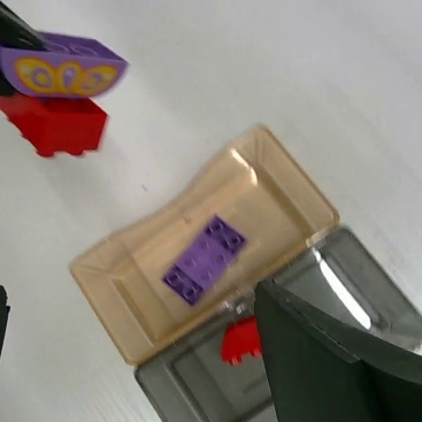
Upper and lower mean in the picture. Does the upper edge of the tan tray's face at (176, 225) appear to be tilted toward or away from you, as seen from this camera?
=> away
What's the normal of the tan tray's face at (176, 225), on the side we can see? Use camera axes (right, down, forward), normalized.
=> (-0.10, -0.19, -0.98)
